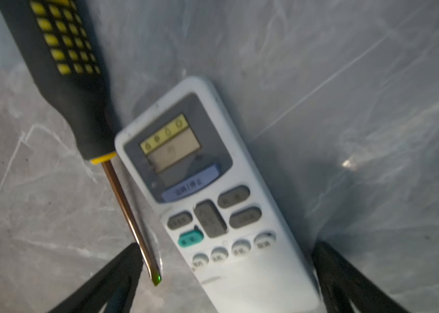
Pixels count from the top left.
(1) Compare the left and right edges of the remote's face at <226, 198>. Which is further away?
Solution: The left edge
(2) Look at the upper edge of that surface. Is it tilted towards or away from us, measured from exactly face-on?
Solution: Towards us
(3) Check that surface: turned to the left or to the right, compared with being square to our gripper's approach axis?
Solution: To the left
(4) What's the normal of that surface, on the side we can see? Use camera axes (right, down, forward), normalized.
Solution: [-0.28, 0.29, -0.91]
